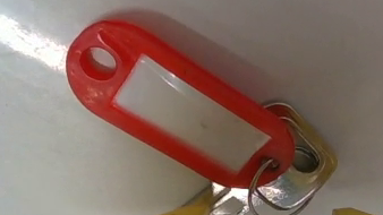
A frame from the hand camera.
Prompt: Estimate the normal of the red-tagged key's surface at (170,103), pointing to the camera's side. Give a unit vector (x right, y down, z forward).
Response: [-0.10, 0.42, -0.90]

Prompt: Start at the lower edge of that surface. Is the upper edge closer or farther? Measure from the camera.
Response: Closer

